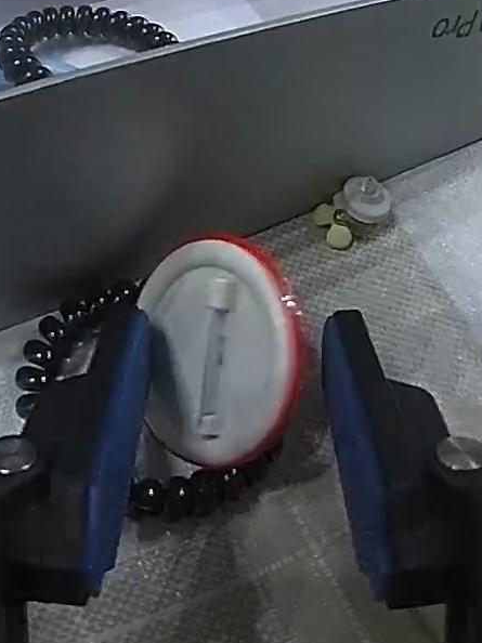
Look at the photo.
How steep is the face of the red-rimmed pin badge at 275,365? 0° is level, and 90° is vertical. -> 28 deg
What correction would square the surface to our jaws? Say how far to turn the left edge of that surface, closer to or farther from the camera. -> turn it closer to the camera by 12 deg
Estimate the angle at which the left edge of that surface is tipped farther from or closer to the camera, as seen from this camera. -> farther by 7 deg
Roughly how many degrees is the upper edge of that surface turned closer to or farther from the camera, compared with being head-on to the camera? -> farther by 3 deg
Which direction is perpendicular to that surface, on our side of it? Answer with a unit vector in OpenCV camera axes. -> [-0.18, -0.11, -0.98]
